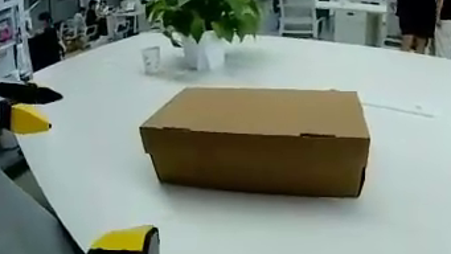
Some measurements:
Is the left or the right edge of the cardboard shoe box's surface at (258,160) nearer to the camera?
right
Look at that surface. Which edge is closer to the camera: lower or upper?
upper
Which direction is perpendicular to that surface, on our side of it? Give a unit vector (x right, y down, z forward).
x=-0.31, y=0.51, z=-0.80
